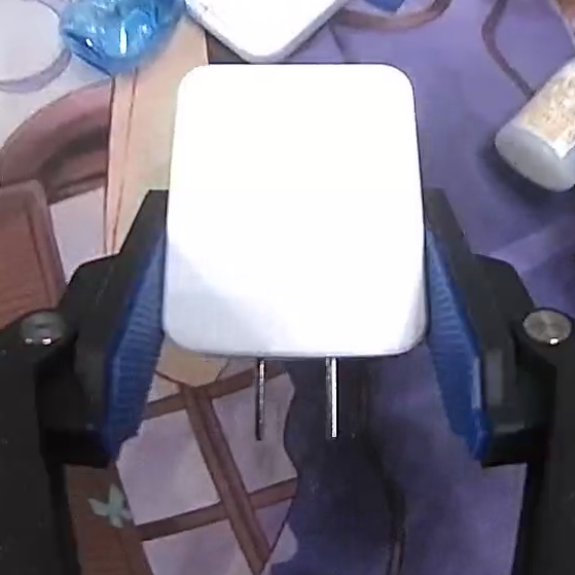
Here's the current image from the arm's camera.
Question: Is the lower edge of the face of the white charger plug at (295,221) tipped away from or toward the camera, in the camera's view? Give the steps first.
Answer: Normal (right, down, forward): [-0.01, -0.11, -0.99]
Result: Toward

